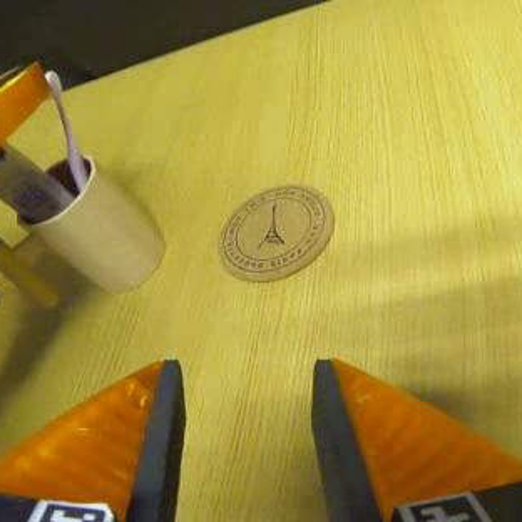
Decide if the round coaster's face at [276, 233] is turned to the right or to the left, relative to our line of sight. left
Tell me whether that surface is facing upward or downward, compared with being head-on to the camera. up
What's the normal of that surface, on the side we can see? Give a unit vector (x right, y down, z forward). (-0.44, -0.52, -0.73)
